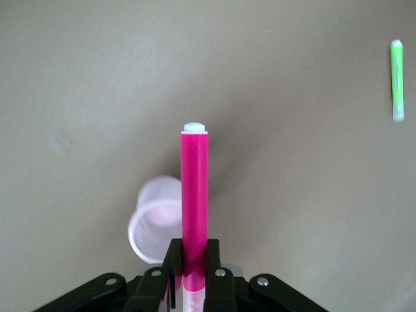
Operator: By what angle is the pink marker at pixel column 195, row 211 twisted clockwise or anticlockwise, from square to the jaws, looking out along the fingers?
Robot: 2 deg clockwise
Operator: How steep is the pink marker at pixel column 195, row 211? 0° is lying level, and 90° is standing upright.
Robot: 1 deg
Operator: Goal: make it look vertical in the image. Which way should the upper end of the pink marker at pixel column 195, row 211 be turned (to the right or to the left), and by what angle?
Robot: 0 deg
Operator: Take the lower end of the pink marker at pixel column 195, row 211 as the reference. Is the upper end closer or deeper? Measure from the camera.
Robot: Closer
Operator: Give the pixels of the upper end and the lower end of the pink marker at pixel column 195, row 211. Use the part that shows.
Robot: column 195, row 123 and column 194, row 311
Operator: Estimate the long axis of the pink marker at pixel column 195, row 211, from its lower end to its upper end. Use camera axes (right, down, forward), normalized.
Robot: [0.02, -0.97, -0.23]
